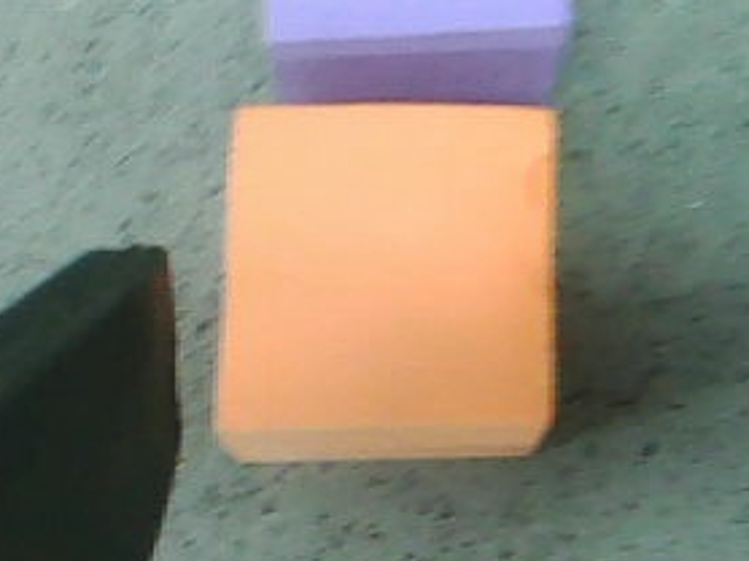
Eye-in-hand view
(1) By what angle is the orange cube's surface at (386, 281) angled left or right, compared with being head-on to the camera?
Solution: left by 2 degrees
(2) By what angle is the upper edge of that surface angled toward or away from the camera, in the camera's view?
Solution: away by 12 degrees
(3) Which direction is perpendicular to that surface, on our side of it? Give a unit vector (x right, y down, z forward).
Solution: (-0.04, -0.20, -0.98)
